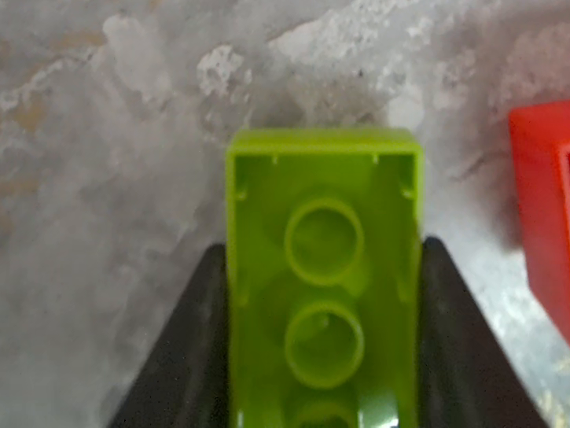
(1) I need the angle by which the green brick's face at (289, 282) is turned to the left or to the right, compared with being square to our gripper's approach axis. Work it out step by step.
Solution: Normal (right, down, forward): [-0.02, 0.35, -0.94]
Fingers: [0.04, -0.76, 0.65]
Result: 2 degrees to the right
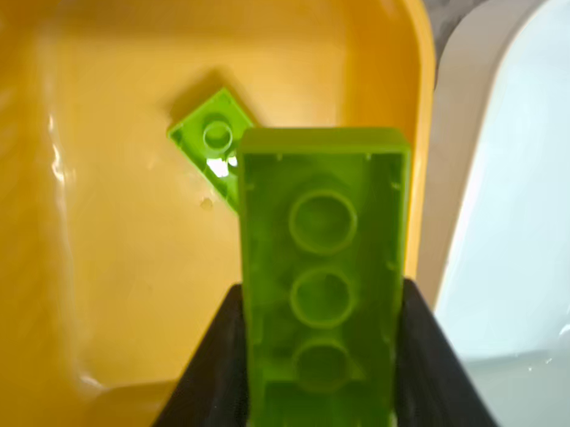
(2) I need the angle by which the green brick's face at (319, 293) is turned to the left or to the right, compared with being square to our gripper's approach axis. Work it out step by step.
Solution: Normal (right, down, forward): [-0.08, 0.46, -0.88]
Fingers: [0.05, -0.70, 0.71]
Result: 1 degree to the left
